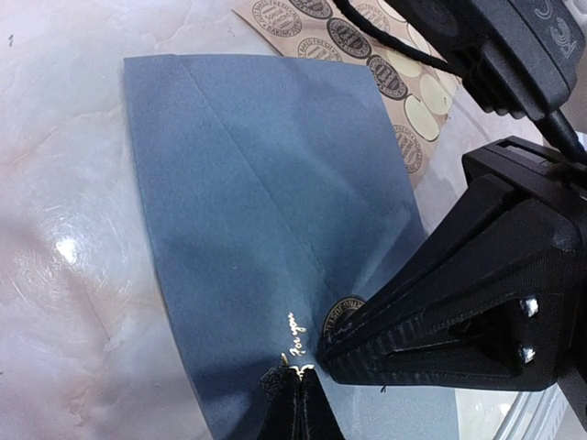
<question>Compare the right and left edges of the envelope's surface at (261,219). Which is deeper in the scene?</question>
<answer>right</answer>
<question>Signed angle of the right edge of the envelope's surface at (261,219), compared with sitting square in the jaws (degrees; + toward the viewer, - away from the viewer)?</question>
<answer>-28</answer>
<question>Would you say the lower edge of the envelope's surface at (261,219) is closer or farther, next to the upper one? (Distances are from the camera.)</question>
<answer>closer</answer>
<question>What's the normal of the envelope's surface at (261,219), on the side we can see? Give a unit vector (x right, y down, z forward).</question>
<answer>[0.46, -0.19, -0.87]</answer>
